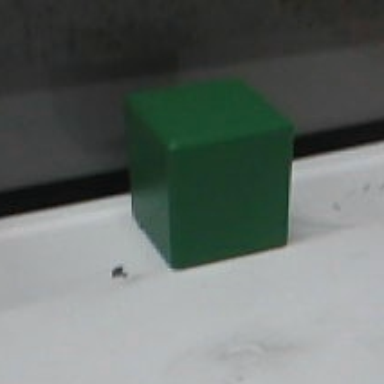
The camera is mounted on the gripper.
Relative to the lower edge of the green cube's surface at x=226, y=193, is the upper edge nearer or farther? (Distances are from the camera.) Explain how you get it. Normal (right, down, forward): [0.35, 0.40, -0.85]
Result: nearer
